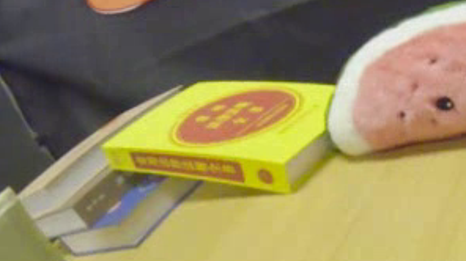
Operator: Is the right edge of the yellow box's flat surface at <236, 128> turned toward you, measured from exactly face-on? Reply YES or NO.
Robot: YES
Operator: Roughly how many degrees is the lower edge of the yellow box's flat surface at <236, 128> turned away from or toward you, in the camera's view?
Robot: Toward me by 61°.
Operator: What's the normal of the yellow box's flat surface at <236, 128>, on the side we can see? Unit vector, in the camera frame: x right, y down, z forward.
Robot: [-0.20, -0.85, -0.48]
